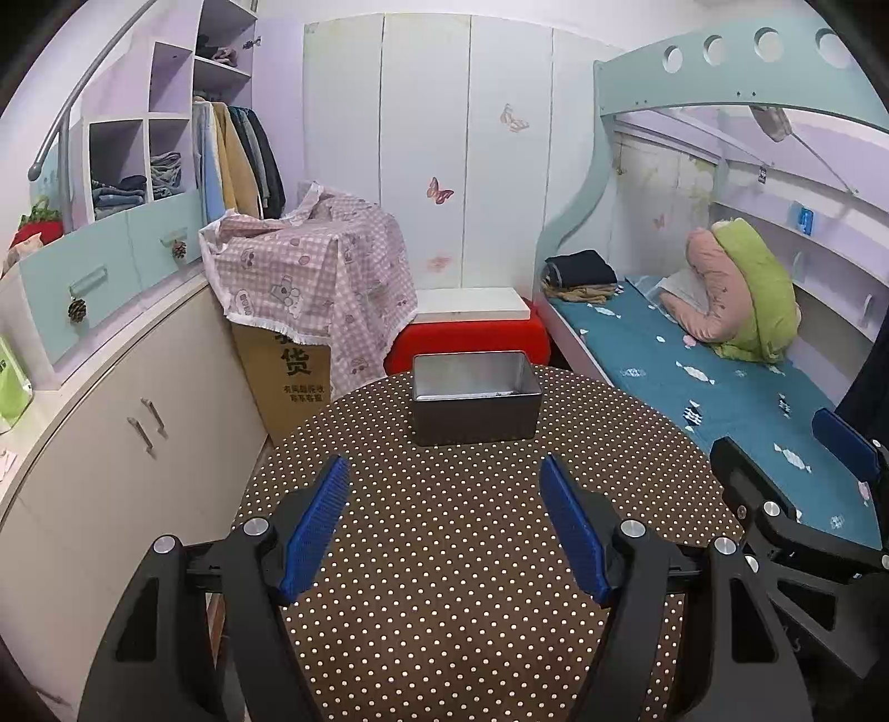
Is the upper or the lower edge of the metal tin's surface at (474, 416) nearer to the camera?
the upper edge

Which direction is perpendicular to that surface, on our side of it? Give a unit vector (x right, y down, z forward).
(0.06, 0.52, -0.85)

